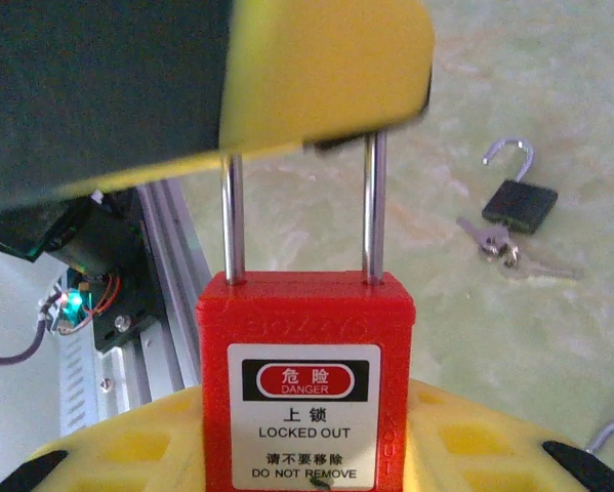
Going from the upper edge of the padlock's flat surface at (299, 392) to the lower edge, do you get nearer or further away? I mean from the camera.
Further away.

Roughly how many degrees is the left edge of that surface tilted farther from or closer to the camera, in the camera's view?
Farther by 1°.

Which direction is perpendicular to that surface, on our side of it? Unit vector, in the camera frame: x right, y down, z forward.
x=0.00, y=0.16, z=-0.99

